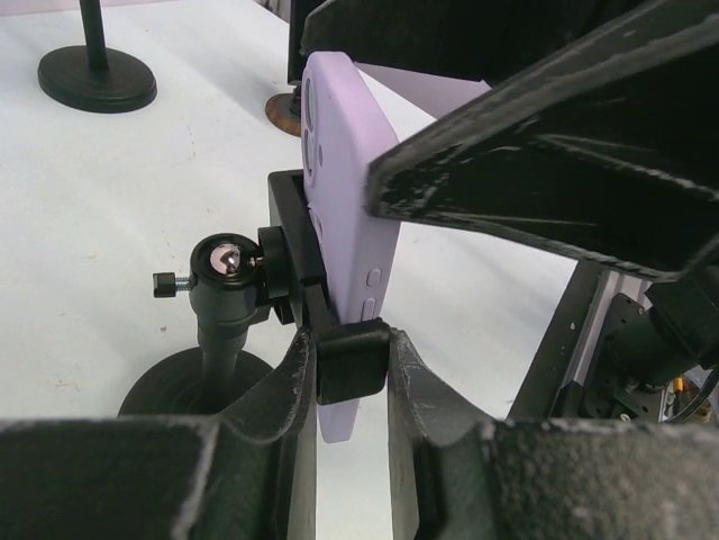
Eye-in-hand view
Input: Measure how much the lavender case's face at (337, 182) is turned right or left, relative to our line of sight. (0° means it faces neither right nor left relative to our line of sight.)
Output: left by 75°
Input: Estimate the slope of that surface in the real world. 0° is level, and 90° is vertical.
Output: 83°
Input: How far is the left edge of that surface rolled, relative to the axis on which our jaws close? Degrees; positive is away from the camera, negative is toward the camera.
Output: 71
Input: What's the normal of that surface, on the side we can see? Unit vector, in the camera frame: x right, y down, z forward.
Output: x=-0.95, y=0.10, z=-0.29
